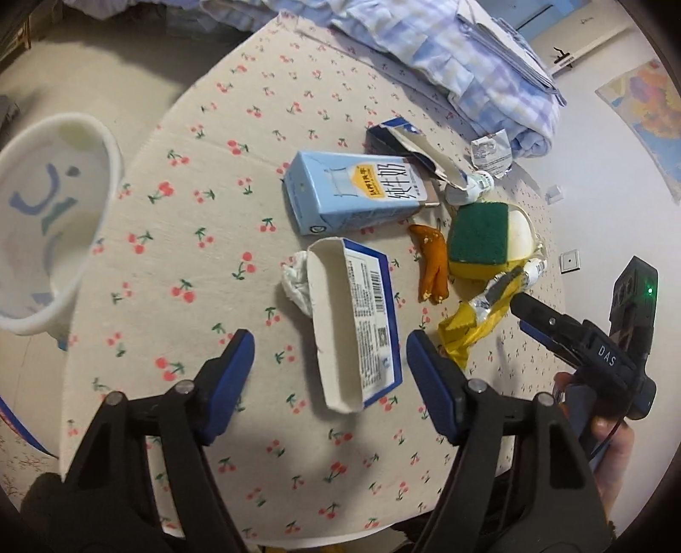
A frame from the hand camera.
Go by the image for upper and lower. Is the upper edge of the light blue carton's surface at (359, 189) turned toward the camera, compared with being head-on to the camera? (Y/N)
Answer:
N
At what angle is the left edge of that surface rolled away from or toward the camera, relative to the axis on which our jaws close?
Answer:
26° toward
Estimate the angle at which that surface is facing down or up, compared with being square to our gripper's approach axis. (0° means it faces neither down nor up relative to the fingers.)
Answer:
31° up
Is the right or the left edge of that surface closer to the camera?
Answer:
left
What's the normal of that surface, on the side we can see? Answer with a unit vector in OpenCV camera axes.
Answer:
(0.48, -0.22, -0.85)
